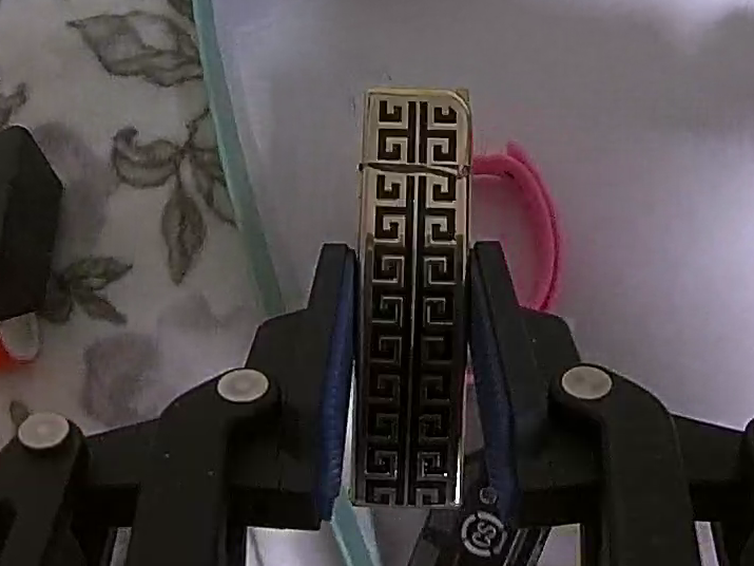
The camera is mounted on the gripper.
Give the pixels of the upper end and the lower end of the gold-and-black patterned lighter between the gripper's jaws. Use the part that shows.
[423, 88] and [403, 508]
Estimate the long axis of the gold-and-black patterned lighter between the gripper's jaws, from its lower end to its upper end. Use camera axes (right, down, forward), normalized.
(0.05, -1.00, -0.01)
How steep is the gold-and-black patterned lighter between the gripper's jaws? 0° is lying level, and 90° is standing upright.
8°
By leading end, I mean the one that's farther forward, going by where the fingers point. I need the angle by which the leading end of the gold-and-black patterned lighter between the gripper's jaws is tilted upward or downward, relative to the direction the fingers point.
up by 59°
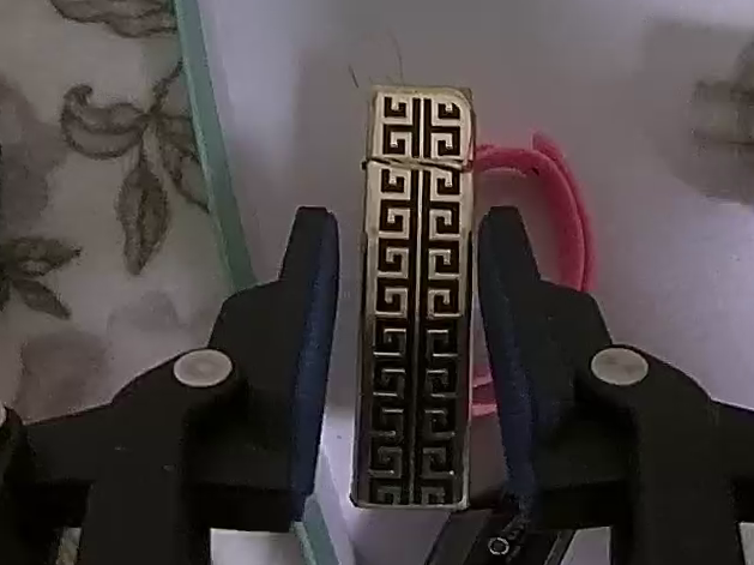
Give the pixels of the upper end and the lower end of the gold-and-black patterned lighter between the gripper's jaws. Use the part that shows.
[416, 87] and [416, 507]
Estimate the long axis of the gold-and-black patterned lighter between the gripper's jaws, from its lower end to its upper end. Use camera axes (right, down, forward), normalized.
(0.01, -0.99, 0.12)
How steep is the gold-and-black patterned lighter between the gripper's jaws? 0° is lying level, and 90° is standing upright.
2°
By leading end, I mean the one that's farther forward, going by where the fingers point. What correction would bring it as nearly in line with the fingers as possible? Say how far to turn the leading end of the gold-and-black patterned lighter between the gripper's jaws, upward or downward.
turn it down by 49°
